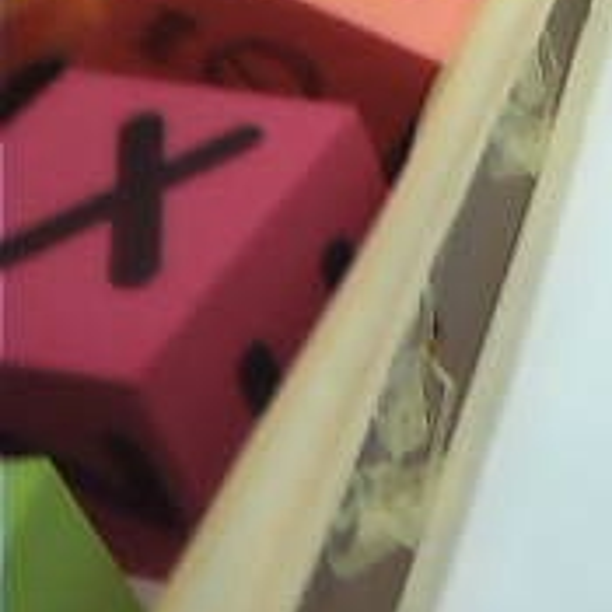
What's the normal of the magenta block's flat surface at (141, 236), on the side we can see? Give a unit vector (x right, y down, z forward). x=-0.23, y=-0.67, z=-0.70
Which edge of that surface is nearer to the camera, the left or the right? the right edge
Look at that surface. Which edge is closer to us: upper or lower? the lower edge
